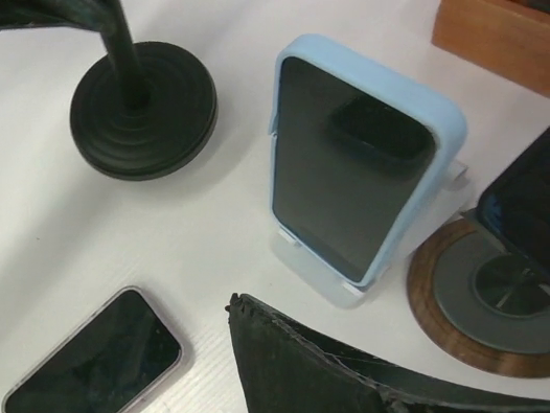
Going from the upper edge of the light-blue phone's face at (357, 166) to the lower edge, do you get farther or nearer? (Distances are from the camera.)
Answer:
farther
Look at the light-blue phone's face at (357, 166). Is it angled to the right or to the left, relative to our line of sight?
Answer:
to the left
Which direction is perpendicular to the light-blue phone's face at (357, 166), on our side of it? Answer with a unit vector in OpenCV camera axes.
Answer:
(-0.69, 0.62, -0.38)
